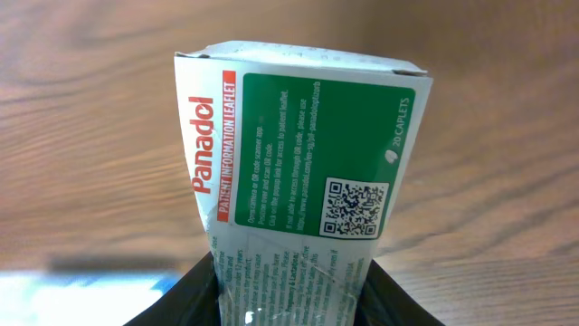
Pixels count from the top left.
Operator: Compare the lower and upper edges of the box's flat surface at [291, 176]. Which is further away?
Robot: the lower edge
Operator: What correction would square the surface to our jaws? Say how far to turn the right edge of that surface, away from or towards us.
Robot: turn it away from us by 7°
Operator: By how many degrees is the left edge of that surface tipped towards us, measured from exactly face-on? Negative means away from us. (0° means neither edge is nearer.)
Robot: -6
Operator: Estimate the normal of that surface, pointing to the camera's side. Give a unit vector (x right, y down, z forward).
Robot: x=-0.11, y=0.29, z=-0.95
